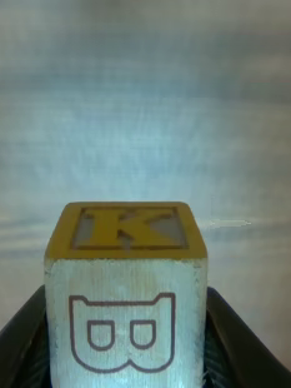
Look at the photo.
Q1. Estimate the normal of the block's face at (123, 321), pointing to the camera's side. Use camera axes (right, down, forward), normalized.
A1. (0.00, 0.24, -0.97)

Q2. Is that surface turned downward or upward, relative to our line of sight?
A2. Down

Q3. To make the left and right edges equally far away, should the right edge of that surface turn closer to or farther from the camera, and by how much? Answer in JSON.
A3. {"turn": "farther", "degrees": 4}

